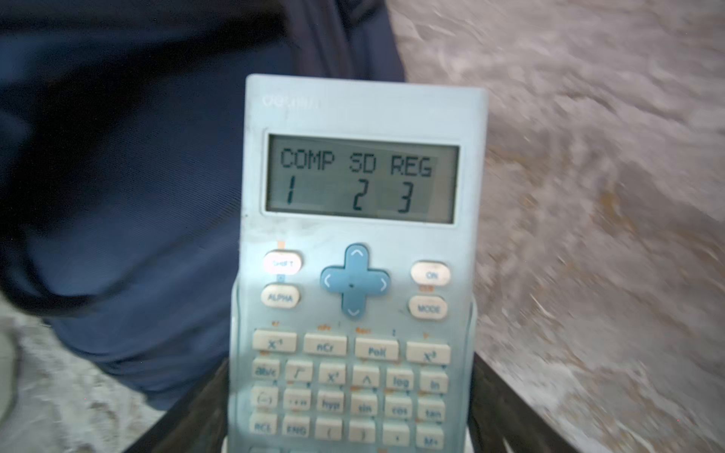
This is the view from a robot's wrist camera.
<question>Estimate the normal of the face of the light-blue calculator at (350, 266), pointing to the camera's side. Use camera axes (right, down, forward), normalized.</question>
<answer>(0.05, 0.04, -1.00)</answer>
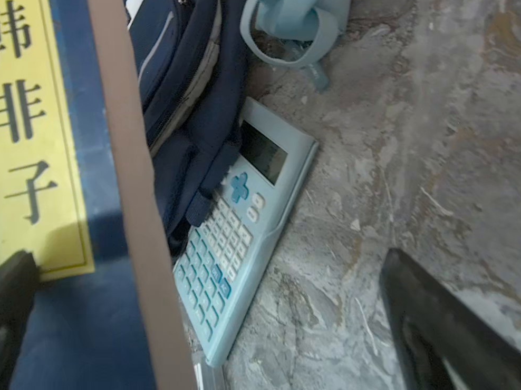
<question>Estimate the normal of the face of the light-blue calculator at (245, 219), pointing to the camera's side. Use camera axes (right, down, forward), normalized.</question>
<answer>(-0.74, -0.14, -0.66)</answer>
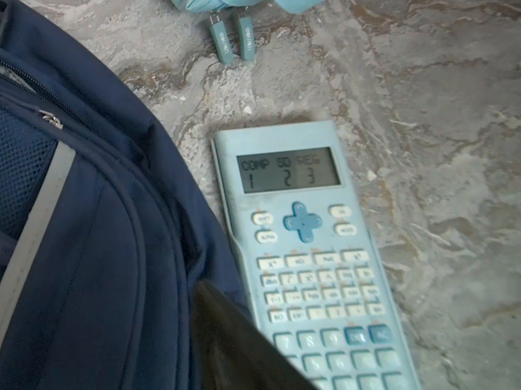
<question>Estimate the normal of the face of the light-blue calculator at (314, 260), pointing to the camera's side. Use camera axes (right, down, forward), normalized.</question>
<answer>(0.45, -0.11, -0.88)</answer>
